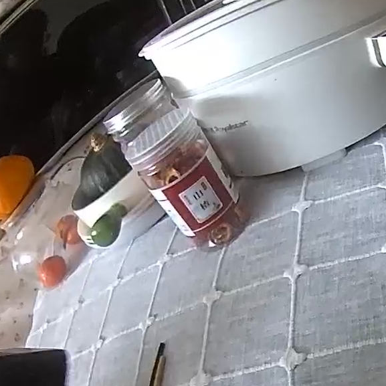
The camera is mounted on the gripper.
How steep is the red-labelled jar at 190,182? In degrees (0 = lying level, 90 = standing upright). 87 degrees
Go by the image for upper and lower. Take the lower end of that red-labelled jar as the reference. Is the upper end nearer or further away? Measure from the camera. Nearer
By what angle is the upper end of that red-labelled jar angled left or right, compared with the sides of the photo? 32 degrees left
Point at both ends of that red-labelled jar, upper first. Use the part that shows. 154,121 and 229,242
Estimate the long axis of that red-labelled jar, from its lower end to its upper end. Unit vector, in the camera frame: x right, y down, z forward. [-0.52, -0.76, -0.39]
